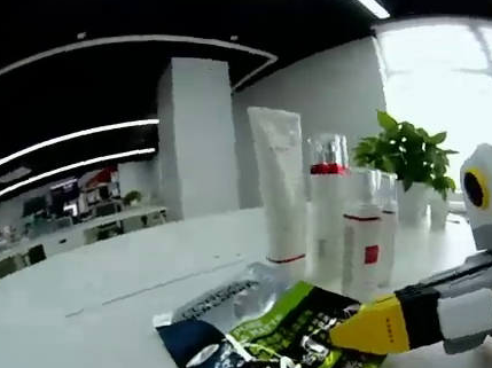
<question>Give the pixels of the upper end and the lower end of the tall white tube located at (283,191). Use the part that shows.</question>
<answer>(272,104) and (290,280)</answer>
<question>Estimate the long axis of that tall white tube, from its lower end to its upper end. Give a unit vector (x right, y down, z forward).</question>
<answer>x=-0.12, y=-0.99, z=0.03</answer>
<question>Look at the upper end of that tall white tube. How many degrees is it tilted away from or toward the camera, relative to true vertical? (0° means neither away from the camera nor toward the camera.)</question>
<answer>Away by 2°.</answer>
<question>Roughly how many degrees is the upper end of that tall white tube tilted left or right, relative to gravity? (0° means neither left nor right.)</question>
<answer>Left by 2°.</answer>
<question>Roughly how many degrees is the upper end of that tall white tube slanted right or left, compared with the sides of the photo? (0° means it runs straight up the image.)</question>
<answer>Left by 6°.</answer>
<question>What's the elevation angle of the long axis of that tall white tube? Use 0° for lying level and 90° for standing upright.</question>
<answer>87°.</answer>
